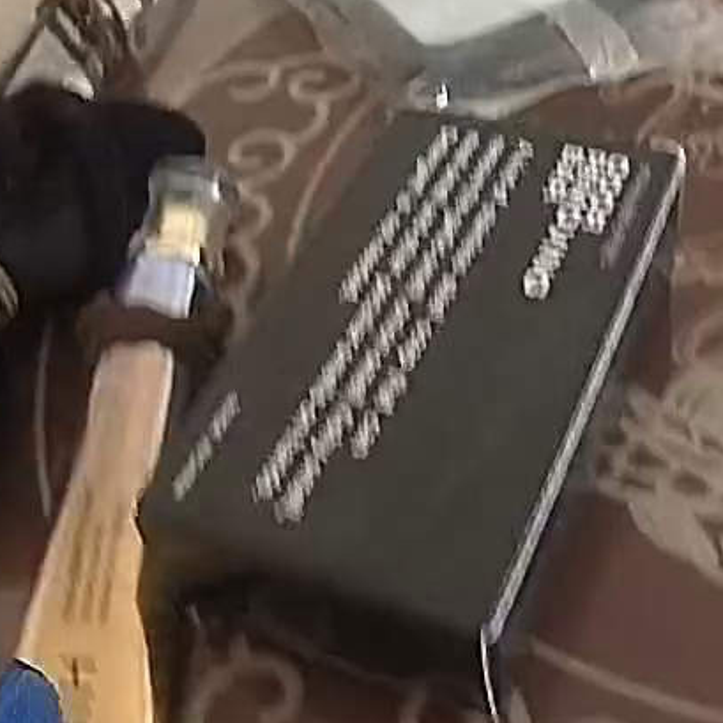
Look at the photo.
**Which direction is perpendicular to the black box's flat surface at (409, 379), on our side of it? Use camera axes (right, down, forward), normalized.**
[-0.15, -0.61, -0.77]

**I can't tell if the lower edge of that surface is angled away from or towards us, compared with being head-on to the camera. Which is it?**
towards

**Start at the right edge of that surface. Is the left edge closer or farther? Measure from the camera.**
farther

